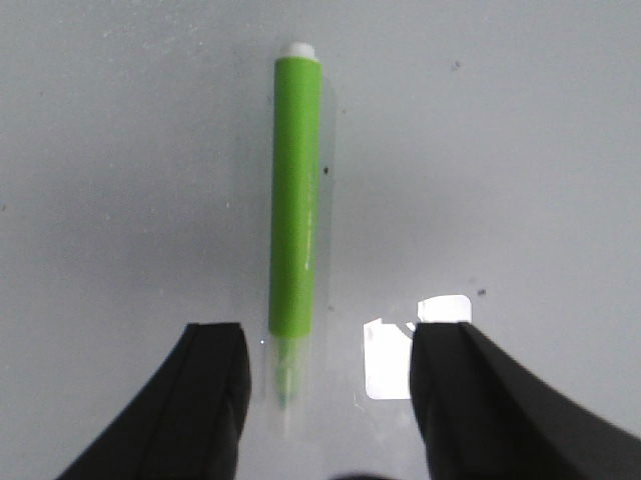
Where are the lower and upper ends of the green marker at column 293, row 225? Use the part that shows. column 286, row 406 and column 300, row 43
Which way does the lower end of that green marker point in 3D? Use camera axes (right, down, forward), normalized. x=-0.05, y=0.99, z=0.16
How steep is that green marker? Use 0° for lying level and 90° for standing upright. 4 degrees
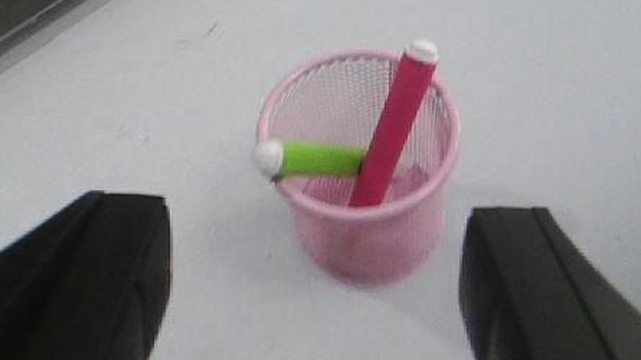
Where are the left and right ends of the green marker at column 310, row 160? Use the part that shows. column 253, row 159 and column 366, row 161
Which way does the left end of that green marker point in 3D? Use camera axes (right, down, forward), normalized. x=-0.60, y=0.01, z=-0.80
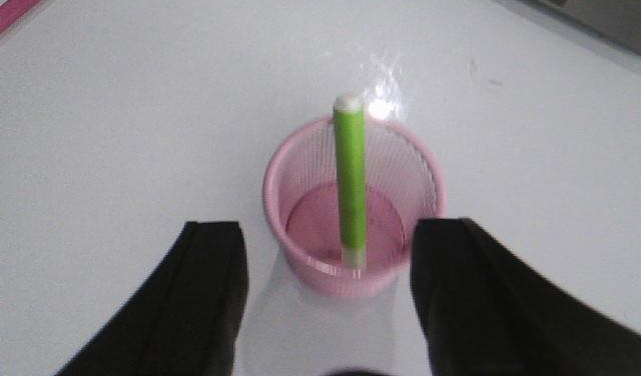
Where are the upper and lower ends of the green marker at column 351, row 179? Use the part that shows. column 348, row 93 and column 354, row 268
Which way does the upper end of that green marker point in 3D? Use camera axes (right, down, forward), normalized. x=-0.06, y=-0.73, z=-0.68
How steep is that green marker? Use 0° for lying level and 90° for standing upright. 63 degrees
